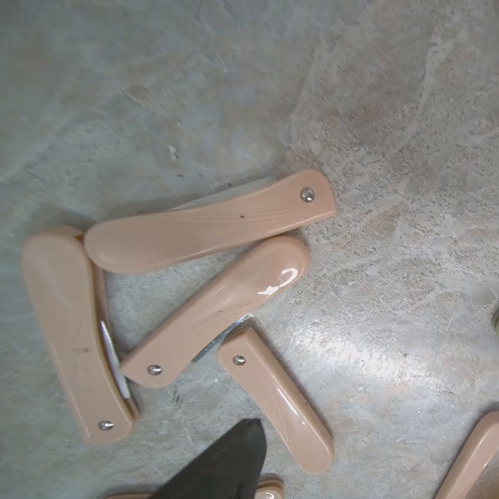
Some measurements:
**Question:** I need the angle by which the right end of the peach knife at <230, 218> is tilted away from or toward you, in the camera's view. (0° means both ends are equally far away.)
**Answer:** Toward me by 18 deg

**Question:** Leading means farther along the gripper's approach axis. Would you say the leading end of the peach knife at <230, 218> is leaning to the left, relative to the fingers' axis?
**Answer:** No

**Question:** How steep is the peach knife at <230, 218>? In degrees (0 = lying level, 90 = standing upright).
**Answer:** 2 deg

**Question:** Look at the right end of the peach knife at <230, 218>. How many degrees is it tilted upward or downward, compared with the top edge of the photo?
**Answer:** Upward by 18 deg

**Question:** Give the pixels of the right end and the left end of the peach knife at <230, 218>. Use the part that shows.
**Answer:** <330, 186> and <93, 264>

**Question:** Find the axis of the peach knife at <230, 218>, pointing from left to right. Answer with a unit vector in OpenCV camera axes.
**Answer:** (0.90, -0.34, -0.27)

